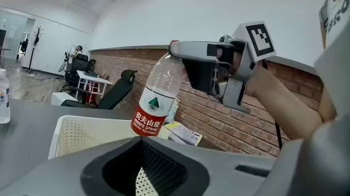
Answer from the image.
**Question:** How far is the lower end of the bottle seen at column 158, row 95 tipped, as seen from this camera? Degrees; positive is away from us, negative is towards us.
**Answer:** 9

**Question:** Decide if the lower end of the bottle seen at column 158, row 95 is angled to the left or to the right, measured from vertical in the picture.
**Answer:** Left.

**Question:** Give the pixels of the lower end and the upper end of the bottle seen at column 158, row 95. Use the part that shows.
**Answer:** column 140, row 135 and column 175, row 56

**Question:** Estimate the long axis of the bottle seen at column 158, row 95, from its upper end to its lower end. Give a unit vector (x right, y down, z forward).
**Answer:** (-0.41, 0.91, 0.09)

